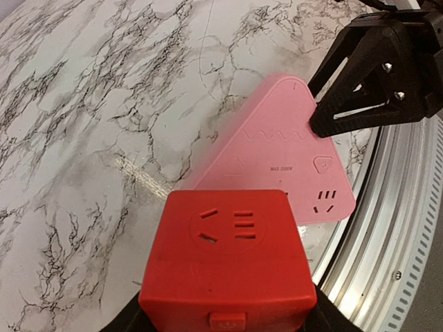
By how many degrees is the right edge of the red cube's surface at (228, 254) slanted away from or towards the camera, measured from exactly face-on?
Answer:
0 degrees.
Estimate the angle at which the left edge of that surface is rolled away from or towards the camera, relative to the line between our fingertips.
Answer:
1 degree towards.
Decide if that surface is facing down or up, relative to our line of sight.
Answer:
Up.
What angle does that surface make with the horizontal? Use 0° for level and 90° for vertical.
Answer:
42 degrees.
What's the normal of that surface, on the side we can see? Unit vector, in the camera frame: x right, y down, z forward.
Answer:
[-0.01, -0.86, -0.50]
